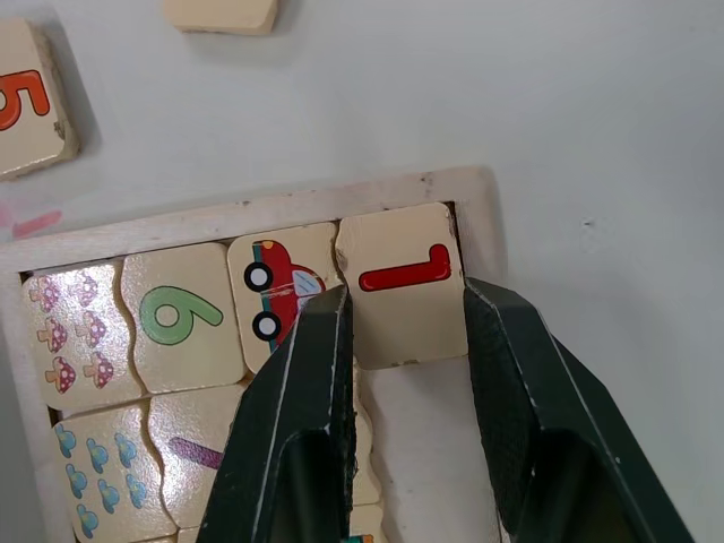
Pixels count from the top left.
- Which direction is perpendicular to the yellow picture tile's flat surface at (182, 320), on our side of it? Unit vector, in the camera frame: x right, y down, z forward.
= [-0.07, 0.09, -0.99]
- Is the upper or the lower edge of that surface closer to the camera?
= upper
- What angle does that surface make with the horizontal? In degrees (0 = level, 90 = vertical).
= 2 deg
